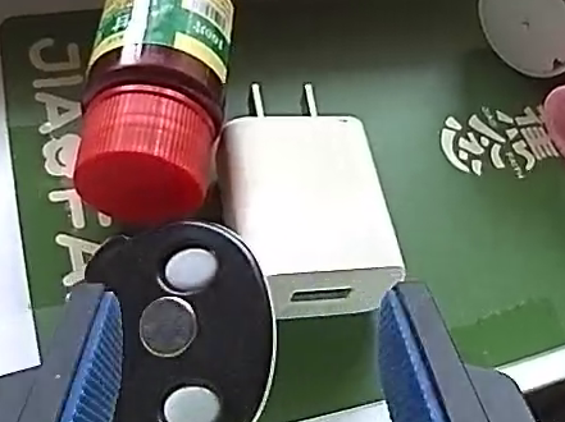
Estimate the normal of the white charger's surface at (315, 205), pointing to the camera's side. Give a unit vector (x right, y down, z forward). (0.21, -0.54, -0.82)
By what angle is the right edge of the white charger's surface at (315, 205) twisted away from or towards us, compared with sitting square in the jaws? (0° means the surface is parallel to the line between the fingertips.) away by 9 degrees
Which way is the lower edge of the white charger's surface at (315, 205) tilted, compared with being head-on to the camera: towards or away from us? towards
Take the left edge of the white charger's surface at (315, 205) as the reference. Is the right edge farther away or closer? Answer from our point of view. farther away
